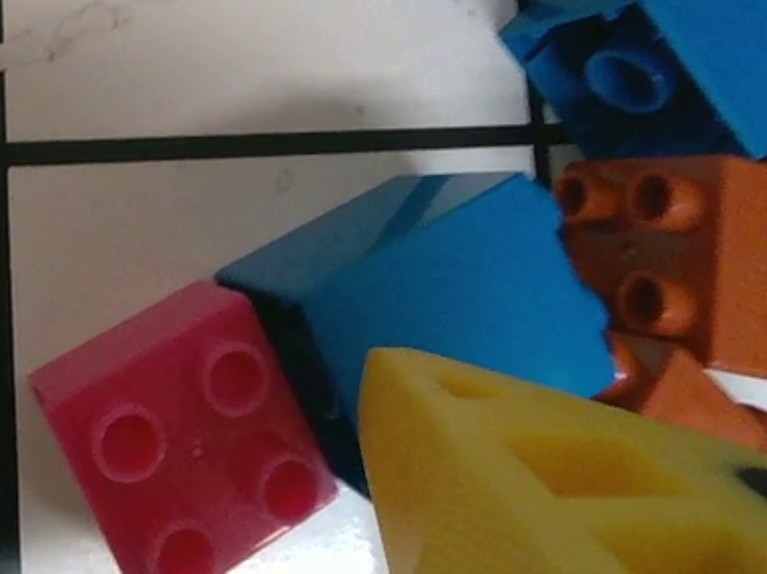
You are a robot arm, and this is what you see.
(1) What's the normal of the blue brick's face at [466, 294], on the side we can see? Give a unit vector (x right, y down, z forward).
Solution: [0.51, 0.09, -0.86]
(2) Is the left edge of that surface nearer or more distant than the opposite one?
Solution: nearer
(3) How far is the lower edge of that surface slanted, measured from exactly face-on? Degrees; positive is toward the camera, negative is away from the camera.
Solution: -6
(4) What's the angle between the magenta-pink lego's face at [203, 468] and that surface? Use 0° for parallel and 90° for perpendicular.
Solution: 2°
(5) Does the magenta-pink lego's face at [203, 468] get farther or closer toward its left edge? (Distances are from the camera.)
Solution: closer
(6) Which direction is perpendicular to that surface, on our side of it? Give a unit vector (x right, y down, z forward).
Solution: [0.50, 0.05, -0.86]
